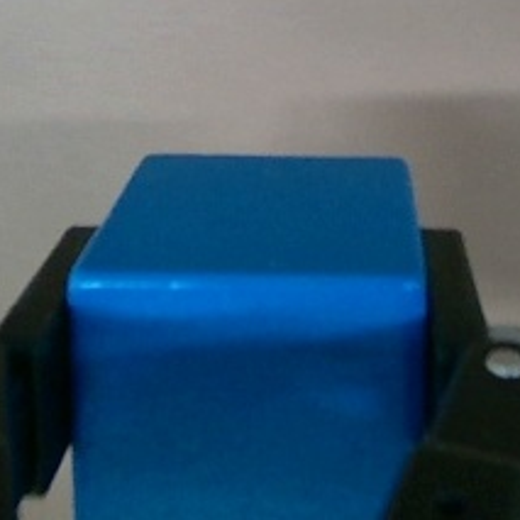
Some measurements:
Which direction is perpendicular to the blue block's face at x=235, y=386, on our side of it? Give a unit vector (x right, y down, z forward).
x=-0.10, y=0.40, z=-0.91
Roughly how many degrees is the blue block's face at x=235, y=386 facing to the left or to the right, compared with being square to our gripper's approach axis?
Left by 2 degrees
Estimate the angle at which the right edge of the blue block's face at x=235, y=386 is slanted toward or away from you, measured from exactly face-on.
Toward by 8 degrees
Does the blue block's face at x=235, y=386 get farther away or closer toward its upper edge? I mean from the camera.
Closer
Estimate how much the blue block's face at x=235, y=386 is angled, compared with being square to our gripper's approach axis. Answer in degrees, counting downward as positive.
-2
